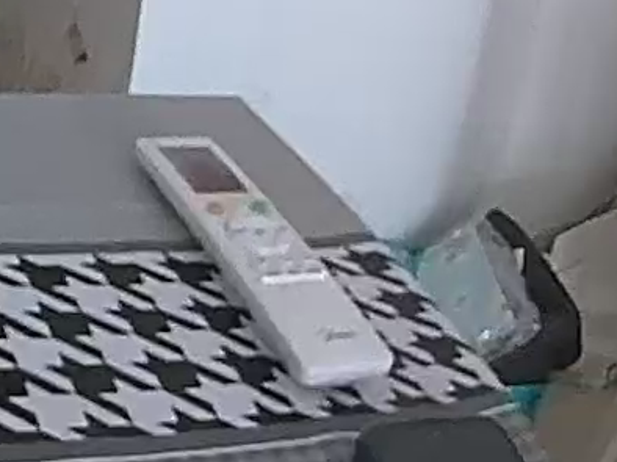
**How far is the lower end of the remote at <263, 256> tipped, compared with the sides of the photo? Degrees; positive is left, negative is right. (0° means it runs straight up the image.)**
-39

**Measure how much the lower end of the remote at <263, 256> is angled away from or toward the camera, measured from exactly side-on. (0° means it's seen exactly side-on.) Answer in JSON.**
{"direction": "toward", "degrees": 45}

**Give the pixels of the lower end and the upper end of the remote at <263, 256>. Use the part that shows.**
<364, 392> and <152, 126>

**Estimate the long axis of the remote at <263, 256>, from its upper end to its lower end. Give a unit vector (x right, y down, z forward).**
x=0.52, y=0.52, z=-0.68

